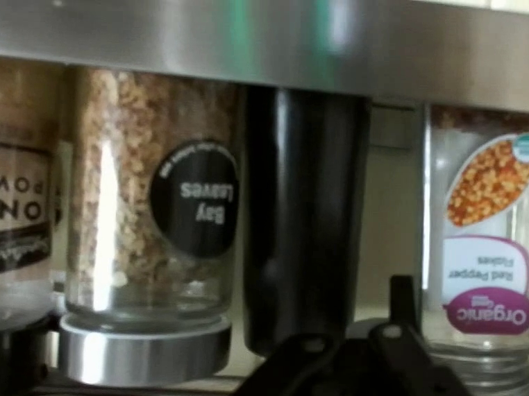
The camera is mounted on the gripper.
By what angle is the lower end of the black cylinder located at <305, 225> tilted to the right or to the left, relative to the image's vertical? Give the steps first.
Ends: lower <290, 357>; upper <319, 90>
Result: 6° left

